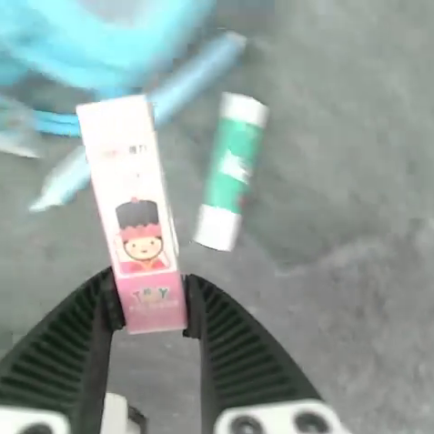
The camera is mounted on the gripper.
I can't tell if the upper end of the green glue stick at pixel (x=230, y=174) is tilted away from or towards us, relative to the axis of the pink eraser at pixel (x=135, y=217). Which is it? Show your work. Ends: upper (x=249, y=96); lower (x=212, y=248)
Axis, lower to upper (right, down, forward): [0.23, -0.97, -0.12]
Other ends: upper (x=108, y=99); lower (x=161, y=333)
Other axis, lower to upper: [-0.14, -0.93, -0.34]
Result: Away from us
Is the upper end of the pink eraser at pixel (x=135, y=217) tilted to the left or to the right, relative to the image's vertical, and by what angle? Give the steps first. Ends: upper (x=108, y=99); lower (x=161, y=333)
Result: 13° to the left
